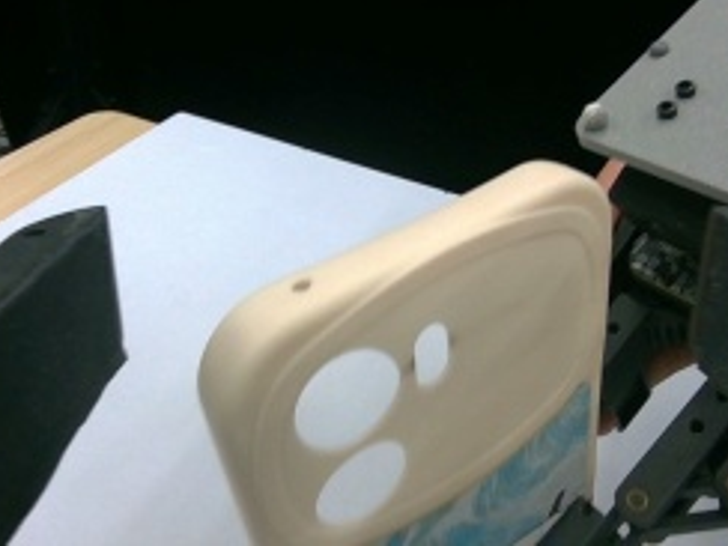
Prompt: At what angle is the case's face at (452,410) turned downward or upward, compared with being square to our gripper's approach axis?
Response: downward by 8 deg

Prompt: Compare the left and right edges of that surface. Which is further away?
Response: the right edge

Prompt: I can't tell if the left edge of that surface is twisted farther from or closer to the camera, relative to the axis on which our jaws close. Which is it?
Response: closer to the camera

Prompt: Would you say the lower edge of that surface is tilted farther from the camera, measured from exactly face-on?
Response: yes

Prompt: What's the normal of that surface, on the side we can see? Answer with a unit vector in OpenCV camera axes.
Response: x=0.54, y=0.46, z=-0.71

